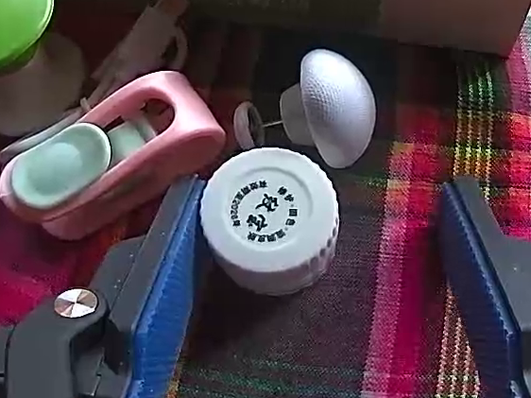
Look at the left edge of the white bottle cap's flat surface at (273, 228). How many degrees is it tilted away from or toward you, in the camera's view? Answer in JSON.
{"direction": "away", "degrees": 4}
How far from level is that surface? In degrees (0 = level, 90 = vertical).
4°.
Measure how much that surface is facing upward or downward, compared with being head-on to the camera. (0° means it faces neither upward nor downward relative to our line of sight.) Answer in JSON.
{"direction": "up", "degrees": 17}
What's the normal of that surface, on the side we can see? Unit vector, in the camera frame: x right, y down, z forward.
x=-0.09, y=-0.33, z=-0.94
